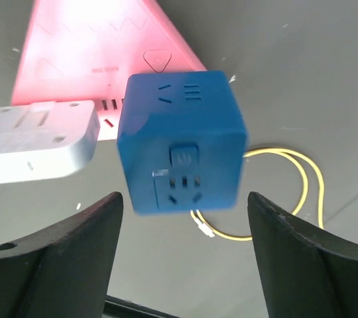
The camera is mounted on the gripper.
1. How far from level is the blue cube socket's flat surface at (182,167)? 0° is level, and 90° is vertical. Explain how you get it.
Normal (right, down, forward): (0.06, 0.65, -0.76)
Up: (0.05, 0.52, -0.85)
Result: 9°
